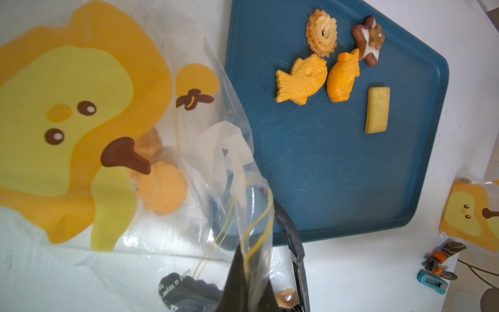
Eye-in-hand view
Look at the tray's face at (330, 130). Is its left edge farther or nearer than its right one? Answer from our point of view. nearer
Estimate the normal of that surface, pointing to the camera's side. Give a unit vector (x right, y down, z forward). (0.39, 0.17, -0.90)
